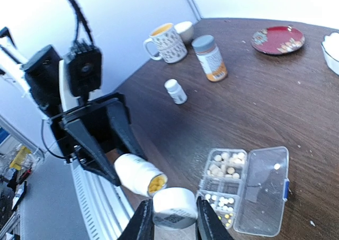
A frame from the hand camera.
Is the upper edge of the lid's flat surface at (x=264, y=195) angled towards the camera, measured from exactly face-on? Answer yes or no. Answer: no
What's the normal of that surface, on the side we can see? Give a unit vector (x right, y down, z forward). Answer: x=-0.46, y=-0.60, z=-0.65
